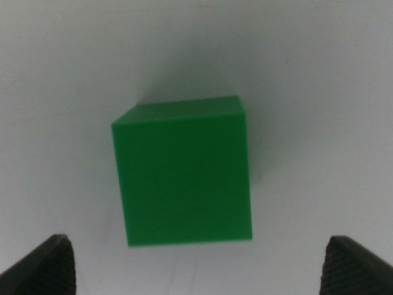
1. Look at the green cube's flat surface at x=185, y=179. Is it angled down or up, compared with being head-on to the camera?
Down
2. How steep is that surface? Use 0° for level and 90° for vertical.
4°
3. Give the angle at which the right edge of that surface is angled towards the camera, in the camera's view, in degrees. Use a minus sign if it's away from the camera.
3
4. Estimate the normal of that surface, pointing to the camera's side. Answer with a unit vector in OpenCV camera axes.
(-0.02, 0.28, -0.96)
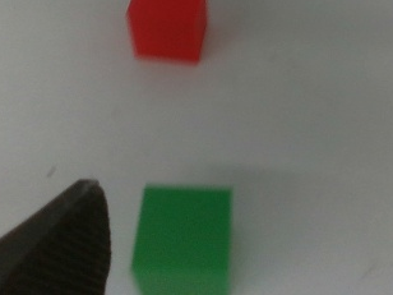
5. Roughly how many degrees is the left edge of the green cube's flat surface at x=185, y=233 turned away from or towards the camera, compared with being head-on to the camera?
1° away from the camera
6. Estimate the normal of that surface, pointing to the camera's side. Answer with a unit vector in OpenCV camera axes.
(0.01, -0.52, -0.86)
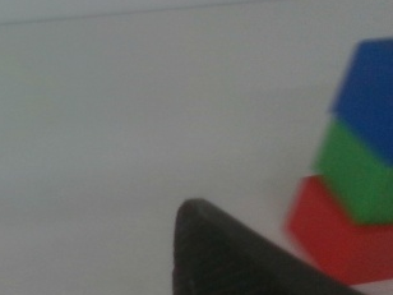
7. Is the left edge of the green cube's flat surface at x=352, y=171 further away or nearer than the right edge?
Further away
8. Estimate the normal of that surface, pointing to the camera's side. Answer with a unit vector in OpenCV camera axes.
(-0.90, 0.08, -0.42)
